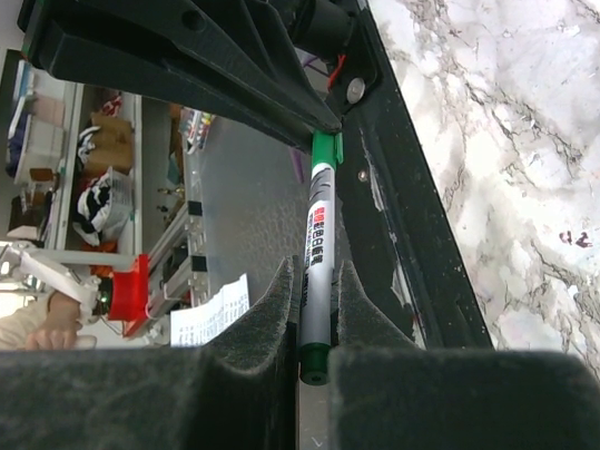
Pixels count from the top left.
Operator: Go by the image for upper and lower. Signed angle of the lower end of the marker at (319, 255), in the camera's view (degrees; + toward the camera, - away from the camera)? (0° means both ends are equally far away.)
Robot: 55
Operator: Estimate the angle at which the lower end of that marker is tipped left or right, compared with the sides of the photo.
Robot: Left by 3°.
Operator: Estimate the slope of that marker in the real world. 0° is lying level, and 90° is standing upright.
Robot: 25°.
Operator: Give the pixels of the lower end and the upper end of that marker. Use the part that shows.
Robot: (312, 384) and (326, 132)
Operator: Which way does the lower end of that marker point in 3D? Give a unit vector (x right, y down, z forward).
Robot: x=-0.07, y=0.59, z=-0.80
